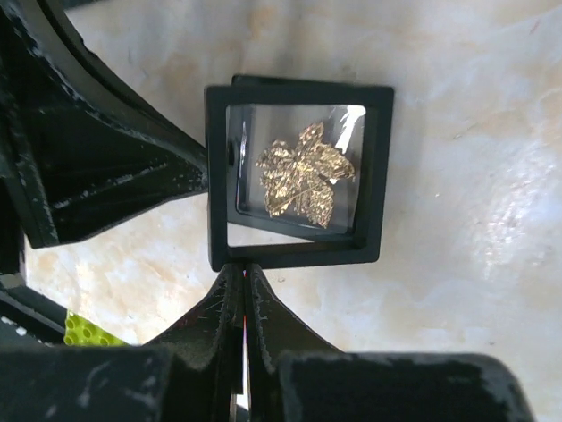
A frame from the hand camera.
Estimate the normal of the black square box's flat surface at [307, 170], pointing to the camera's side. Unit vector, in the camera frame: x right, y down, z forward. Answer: x=-0.33, y=0.22, z=-0.92
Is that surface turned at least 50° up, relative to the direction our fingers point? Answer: no
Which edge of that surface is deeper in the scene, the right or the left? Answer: left
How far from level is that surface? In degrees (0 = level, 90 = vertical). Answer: 2°
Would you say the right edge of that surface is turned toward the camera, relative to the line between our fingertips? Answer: yes
